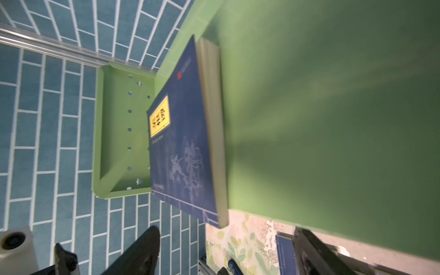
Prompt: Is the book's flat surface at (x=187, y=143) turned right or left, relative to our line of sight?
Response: left

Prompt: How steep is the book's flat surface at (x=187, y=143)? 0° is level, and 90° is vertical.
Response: 4 degrees

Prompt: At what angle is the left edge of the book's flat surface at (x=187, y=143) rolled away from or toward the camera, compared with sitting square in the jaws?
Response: away from the camera by 53 degrees

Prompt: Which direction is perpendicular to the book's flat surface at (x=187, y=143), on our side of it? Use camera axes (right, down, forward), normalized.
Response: [-0.80, 0.02, -0.59]

